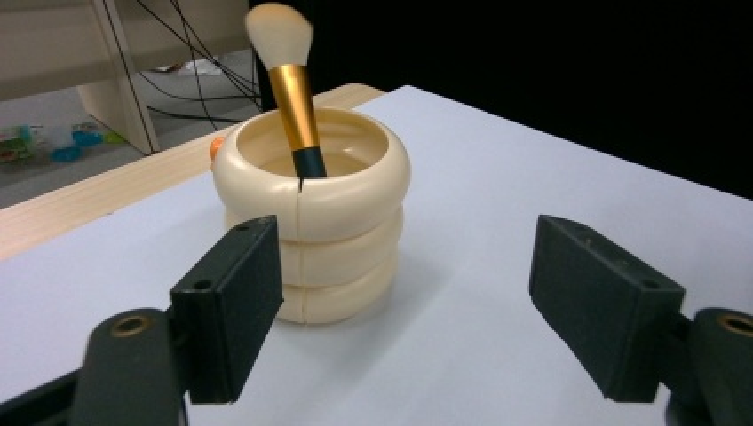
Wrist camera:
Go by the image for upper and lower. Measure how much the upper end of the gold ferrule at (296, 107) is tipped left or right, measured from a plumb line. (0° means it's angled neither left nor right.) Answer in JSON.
{"direction": "left", "degrees": 12}

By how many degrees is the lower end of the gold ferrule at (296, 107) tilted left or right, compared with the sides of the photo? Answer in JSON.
{"direction": "right", "degrees": 13}

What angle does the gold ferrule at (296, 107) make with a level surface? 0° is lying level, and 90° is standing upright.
56°

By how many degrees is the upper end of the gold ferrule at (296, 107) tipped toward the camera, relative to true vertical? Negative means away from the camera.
-33

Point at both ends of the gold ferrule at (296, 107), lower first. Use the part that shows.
(305, 147) and (286, 65)

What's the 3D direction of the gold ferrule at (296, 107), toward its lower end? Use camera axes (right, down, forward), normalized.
(0.21, 0.97, 0.14)

